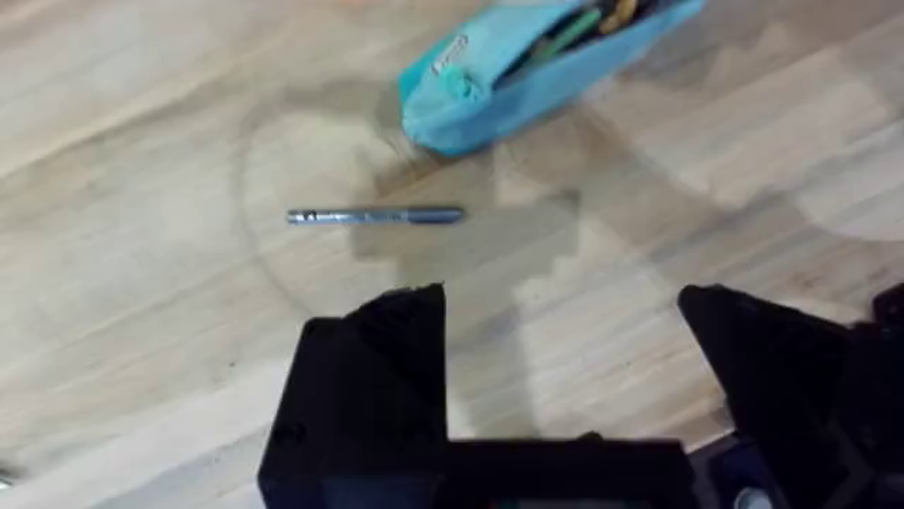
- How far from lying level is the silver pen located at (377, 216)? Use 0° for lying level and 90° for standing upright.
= 4 degrees
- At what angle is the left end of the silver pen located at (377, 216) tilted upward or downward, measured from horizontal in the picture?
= 0 degrees
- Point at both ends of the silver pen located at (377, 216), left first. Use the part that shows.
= (287, 216) and (464, 215)
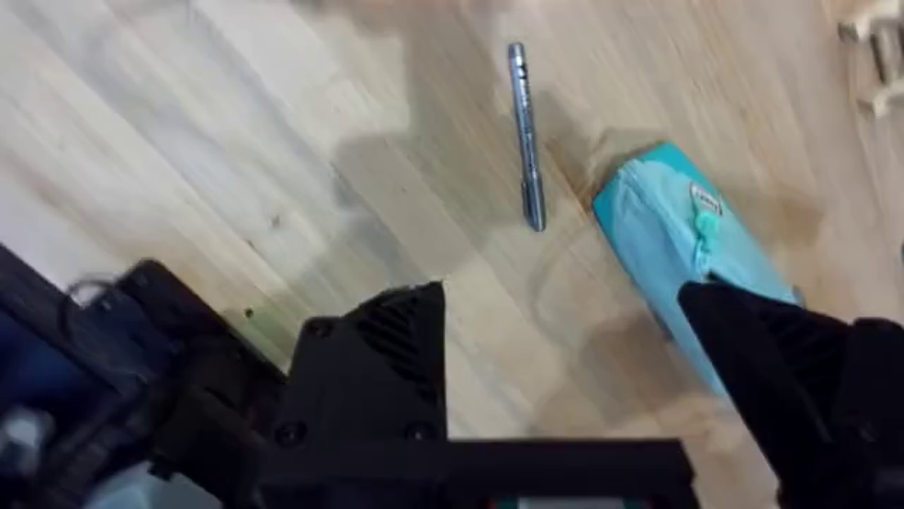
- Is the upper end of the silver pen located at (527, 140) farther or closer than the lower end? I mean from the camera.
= closer
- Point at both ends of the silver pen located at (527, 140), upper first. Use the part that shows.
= (515, 42) and (537, 231)
